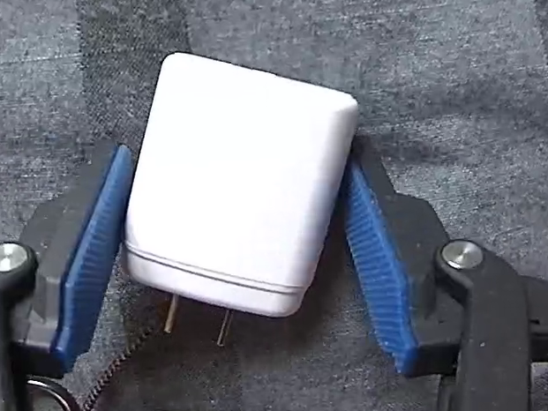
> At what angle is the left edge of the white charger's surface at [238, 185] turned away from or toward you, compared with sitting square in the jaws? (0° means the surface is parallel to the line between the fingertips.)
Away by 4°
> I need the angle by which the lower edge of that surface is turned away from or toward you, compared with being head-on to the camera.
Away by 8°
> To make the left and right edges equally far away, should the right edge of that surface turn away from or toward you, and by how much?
Turn it away from me by 4°
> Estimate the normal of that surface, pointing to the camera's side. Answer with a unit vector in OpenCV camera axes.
(0.00, 0.18, -0.98)
